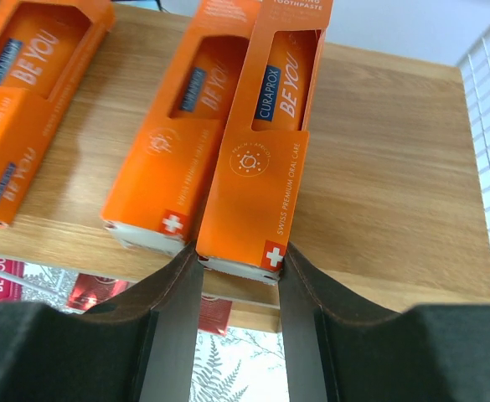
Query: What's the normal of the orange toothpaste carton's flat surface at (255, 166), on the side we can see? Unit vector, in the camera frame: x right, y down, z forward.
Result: x=0.01, y=-0.35, z=-0.94
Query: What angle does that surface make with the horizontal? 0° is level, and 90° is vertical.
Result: 6°
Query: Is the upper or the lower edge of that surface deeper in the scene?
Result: upper
